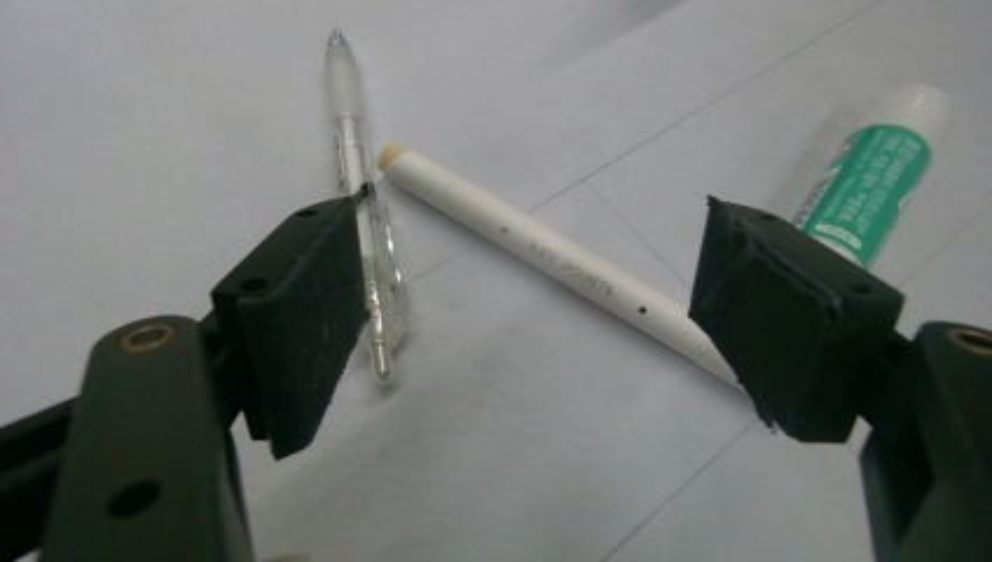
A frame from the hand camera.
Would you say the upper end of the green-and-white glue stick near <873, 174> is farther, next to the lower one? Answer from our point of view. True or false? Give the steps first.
Ends: upper <932, 88>; lower <823, 249>
Axis, lower to upper (right, down, forward): x=0.66, y=-0.66, z=0.35
Result: True.
